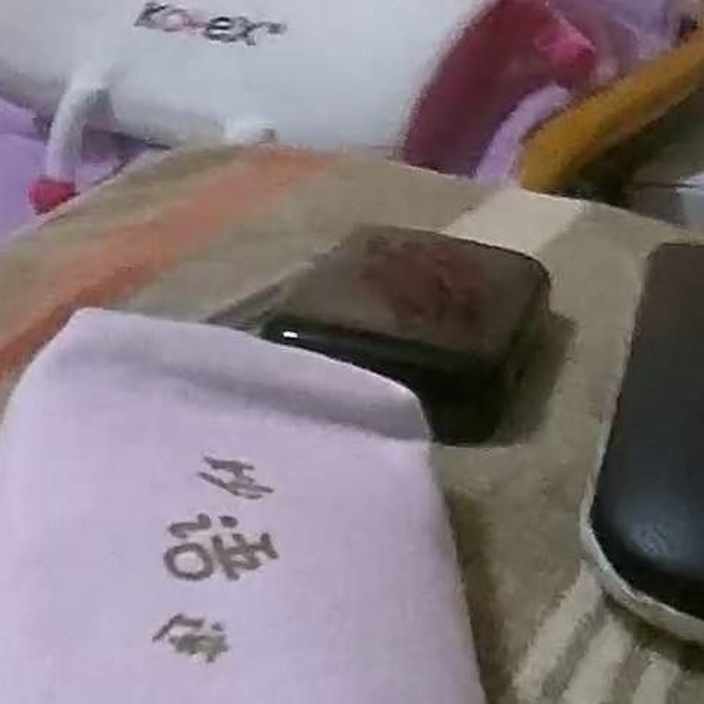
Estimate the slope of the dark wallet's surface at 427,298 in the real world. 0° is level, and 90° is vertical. 4°
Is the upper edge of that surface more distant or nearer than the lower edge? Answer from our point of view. more distant
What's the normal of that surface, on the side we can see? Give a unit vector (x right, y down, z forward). x=0.03, y=-0.83, z=-0.55
